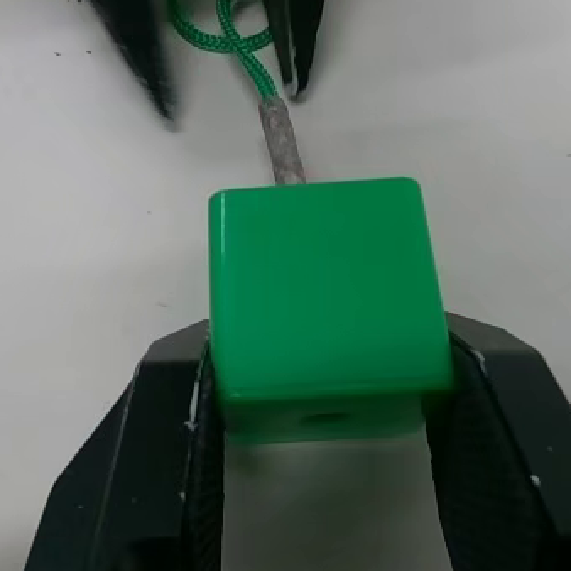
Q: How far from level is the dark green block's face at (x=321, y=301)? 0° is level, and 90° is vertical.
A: 3 degrees.
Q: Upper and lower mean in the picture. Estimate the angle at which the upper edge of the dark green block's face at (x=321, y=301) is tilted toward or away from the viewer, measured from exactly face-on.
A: 23 degrees away from the viewer.
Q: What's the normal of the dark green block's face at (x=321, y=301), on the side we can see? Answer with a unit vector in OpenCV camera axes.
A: (-0.02, -0.42, -0.91)
